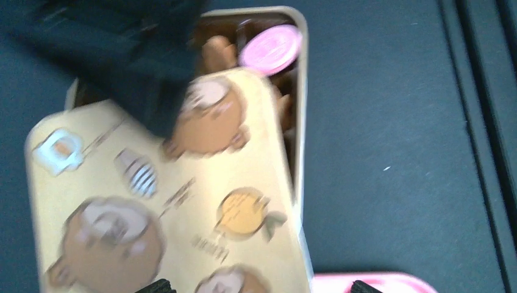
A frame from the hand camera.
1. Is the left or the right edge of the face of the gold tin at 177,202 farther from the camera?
The left edge
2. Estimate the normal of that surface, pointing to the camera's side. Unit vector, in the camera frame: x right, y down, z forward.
x=-0.22, y=-0.17, z=-0.96
